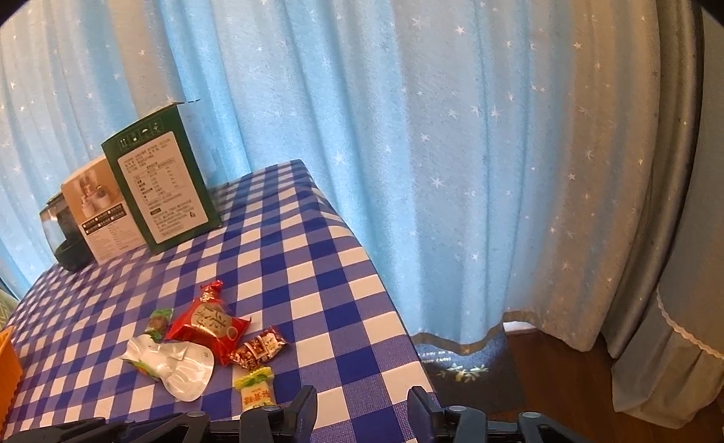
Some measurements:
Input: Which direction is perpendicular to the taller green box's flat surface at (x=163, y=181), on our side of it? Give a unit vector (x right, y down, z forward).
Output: [0.30, 0.38, -0.87]
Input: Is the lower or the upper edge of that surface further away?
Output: the lower edge
